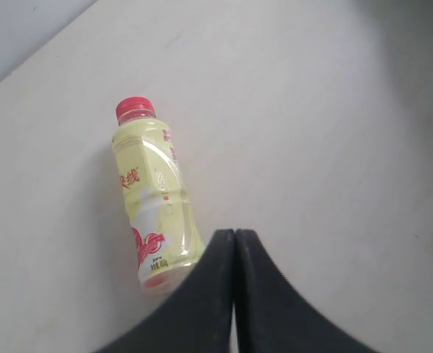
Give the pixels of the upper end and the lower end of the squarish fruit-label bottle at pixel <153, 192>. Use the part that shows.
<130, 97> and <177, 289>
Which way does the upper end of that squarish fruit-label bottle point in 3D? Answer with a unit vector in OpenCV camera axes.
[-0.29, -0.89, 0.36]
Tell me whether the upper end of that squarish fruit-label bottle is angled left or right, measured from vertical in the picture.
Left
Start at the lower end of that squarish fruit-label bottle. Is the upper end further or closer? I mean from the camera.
Further
